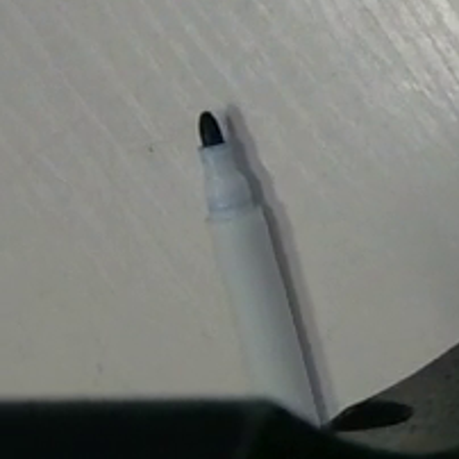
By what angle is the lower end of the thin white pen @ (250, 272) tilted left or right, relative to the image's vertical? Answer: 16° right.
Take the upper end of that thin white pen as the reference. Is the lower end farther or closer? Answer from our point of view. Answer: Farther.
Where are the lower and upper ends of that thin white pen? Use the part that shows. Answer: (296, 431) and (206, 113)
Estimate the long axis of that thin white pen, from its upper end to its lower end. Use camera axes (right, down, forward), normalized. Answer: [0.25, 0.94, 0.22]
